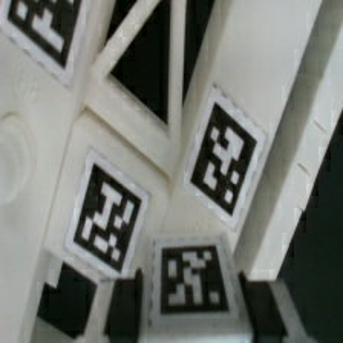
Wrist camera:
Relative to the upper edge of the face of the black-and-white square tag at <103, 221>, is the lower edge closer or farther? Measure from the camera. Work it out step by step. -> Normal (right, down, forward): (0.09, 0.29, -0.95)
Result: Farther
